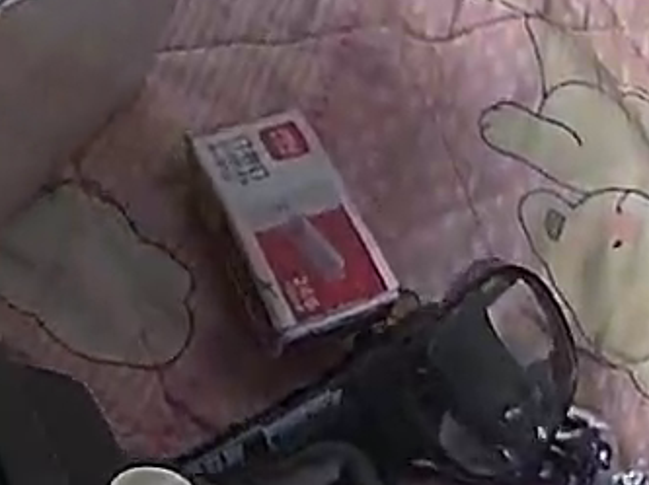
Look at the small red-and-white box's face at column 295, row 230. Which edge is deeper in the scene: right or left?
right
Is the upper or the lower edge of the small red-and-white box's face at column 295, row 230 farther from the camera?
upper
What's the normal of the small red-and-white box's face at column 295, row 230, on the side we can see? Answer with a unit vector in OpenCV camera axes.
x=0.23, y=-0.57, z=-0.79
